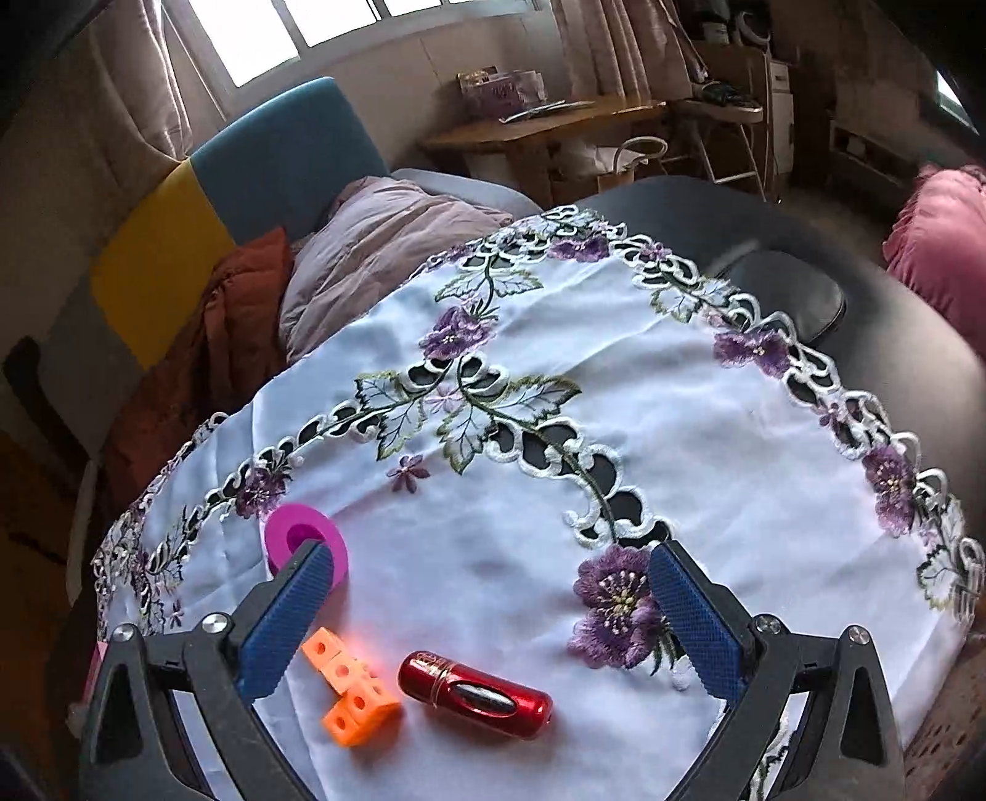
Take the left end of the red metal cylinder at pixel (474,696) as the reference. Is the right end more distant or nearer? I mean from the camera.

Nearer.

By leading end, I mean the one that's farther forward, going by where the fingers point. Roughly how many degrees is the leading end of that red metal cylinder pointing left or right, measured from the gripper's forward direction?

65 deg left.

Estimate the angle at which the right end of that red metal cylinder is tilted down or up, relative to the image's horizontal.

20 deg down.

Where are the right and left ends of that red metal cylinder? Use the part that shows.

(549,720) and (401,665)

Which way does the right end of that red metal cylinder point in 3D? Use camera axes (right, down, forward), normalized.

(0.91, 0.08, -0.41)

